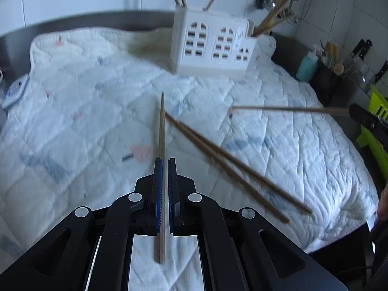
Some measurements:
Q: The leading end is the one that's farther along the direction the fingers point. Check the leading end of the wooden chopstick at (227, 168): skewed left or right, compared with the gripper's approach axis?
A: Left.
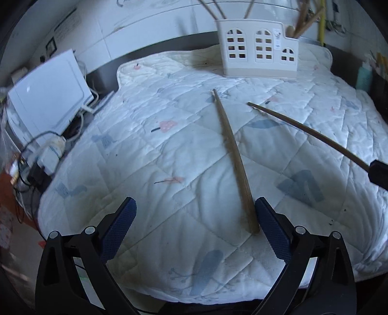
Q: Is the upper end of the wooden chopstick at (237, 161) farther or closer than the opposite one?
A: Farther.
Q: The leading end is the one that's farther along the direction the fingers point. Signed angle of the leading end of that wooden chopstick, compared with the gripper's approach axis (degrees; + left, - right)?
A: 3
